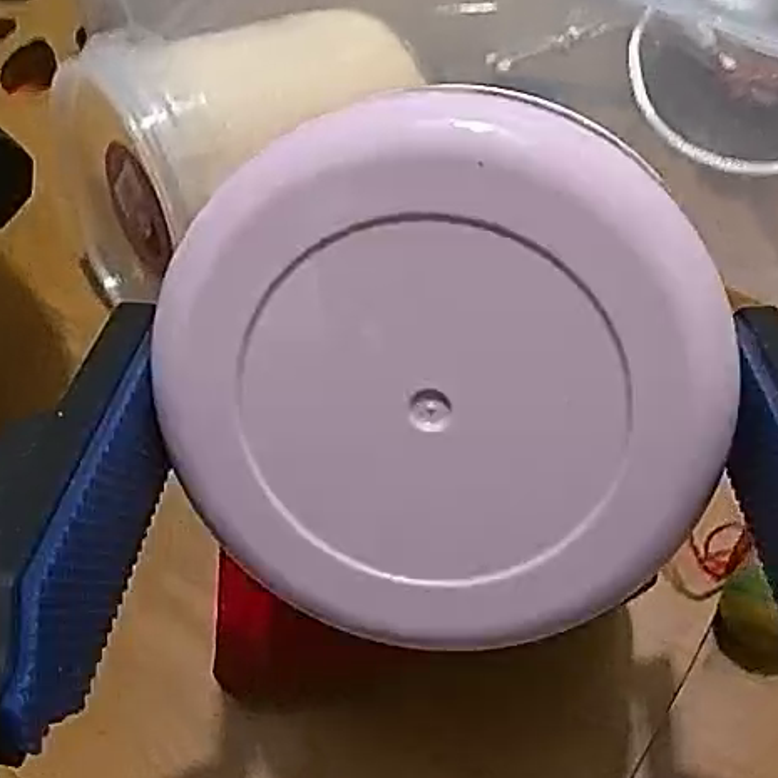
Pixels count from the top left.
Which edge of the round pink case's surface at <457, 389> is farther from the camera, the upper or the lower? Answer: The lower edge
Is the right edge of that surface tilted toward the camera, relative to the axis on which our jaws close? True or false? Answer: True
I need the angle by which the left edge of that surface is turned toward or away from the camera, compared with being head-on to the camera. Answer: 7 degrees away from the camera
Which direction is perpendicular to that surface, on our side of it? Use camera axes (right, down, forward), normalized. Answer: (-0.19, 0.30, -0.94)
